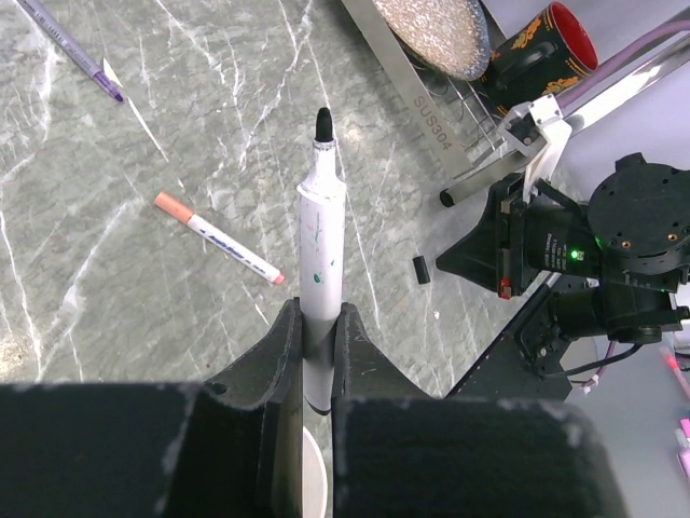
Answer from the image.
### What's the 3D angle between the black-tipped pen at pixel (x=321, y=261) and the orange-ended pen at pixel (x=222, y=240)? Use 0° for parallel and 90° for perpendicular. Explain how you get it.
Ends: lower (x=318, y=413); upper (x=324, y=108)
Axis, upper to lower (right, down, forward): [-0.05, 0.84, 0.54]
Other ends: right (x=282, y=282); left (x=156, y=196)
Other axis, left to right: [0.76, 0.56, 0.32]
Result: 52°.

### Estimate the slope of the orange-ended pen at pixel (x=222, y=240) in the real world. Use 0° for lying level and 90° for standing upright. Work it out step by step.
Ends: left (x=156, y=196); right (x=282, y=282)
Axis, right to left (right, down, forward): [-0.76, -0.56, -0.32]
Up: [0.52, -0.26, -0.81]
Result: 1°.

